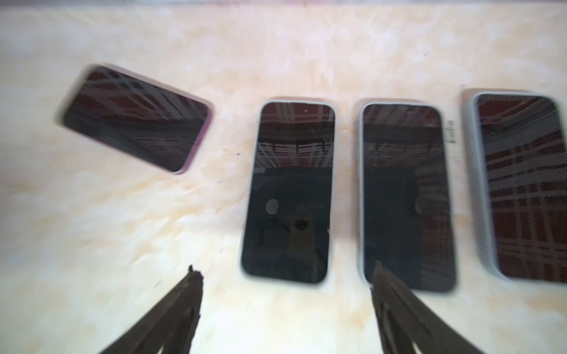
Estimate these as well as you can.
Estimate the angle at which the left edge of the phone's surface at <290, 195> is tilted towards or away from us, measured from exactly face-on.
away by 2°
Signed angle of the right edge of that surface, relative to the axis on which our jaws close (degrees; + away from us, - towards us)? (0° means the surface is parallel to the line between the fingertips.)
-4
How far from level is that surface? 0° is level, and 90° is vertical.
1°
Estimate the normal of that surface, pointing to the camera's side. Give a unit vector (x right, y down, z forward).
x=-0.08, y=-0.22, z=-0.97
